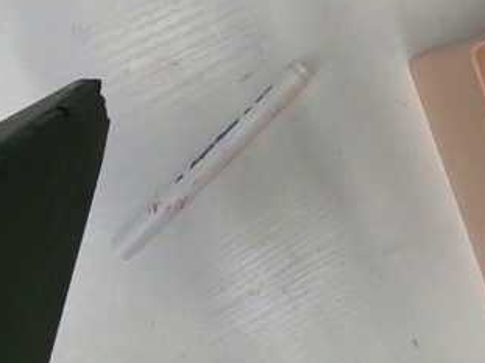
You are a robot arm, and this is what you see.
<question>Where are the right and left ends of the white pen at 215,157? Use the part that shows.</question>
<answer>306,69 and 117,252</answer>
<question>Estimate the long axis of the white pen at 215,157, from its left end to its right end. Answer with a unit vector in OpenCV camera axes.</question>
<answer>x=0.72, y=-0.70, z=-0.05</answer>
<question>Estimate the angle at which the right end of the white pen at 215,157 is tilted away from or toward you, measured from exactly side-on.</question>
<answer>toward by 3°</answer>
